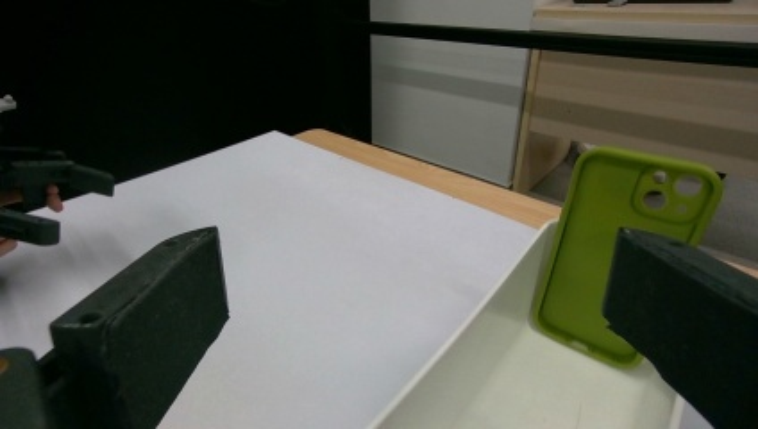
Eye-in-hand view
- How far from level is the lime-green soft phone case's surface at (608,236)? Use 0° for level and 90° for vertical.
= 83 degrees.
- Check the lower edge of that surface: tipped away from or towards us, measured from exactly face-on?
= Away from us.
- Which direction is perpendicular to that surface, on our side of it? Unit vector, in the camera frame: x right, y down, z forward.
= [-0.56, 0.34, -0.76]
